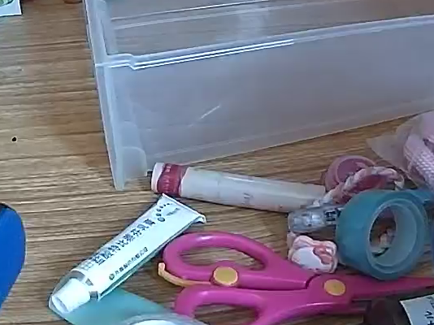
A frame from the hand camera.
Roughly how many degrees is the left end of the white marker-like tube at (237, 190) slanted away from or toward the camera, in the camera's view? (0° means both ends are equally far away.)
1° away
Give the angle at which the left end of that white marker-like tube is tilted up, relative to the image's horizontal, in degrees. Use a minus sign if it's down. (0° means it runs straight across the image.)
9
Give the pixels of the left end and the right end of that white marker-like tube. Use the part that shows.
(151, 175) and (323, 202)
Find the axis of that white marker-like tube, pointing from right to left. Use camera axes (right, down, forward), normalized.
[-0.99, -0.16, 0.07]
